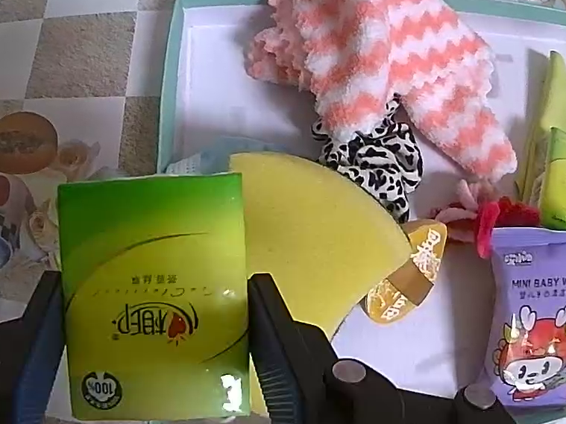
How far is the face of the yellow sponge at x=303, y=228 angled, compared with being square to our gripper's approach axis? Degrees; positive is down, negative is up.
-22
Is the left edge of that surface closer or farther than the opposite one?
farther
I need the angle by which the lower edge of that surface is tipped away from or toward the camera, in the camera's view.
2° away from the camera
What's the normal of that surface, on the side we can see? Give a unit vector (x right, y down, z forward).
[-0.30, 0.00, -0.95]
